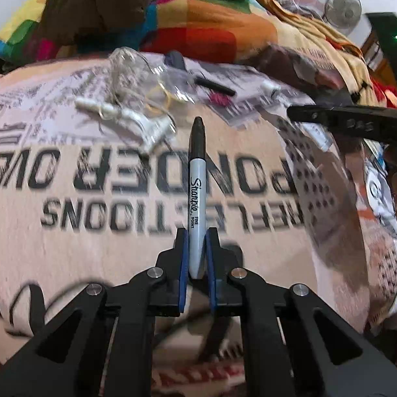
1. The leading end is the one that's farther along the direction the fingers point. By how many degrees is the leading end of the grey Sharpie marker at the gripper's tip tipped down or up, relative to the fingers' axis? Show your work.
Ends: upper x=196, y=116; lower x=197, y=278
Axis, lower to upper (right, down, forward): [-0.01, -0.92, 0.39]
Fingers: [-0.01, -0.33, 0.94]
Result: Up by 48 degrees
